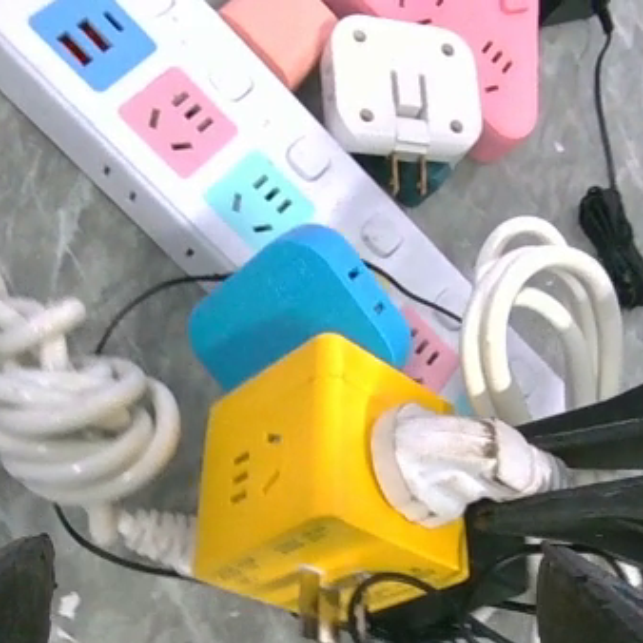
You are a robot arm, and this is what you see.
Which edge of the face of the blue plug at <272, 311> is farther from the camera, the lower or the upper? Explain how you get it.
Normal (right, down, forward): (-0.40, 0.30, -0.87)
Result: Lower.
